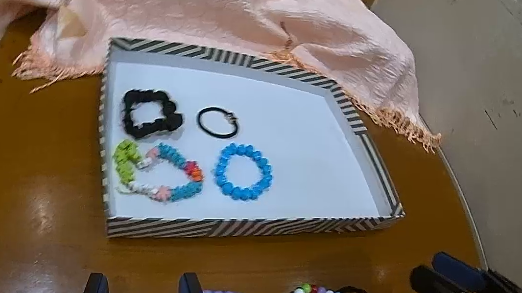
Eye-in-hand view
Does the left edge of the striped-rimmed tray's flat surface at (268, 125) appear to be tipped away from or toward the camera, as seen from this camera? toward
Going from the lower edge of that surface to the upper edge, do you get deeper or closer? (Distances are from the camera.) deeper
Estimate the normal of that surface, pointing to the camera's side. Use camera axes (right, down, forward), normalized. (0.45, -0.61, -0.65)
